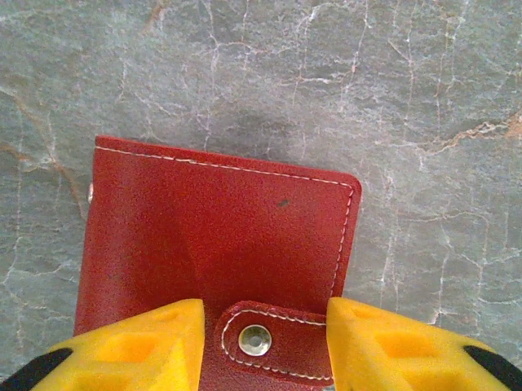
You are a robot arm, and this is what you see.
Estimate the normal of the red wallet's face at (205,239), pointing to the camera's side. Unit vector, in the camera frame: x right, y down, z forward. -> [0.06, 0.14, -0.99]
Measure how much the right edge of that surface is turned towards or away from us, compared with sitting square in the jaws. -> 4 degrees away
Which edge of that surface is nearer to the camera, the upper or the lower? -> upper
